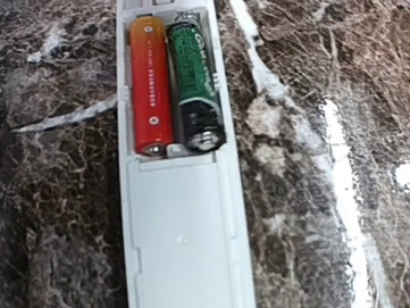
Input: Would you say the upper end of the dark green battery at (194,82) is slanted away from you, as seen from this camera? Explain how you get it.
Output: Ends: upper (178,13); lower (209,151)
Axis, lower to upper (right, down, forward): (-0.18, -0.88, 0.45)
Result: Yes
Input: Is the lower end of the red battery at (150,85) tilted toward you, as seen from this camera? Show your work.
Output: Ends: lower (156,155); upper (146,16)
Axis, upper to lower (right, down, forward): (0.11, 0.92, -0.38)
Result: Yes
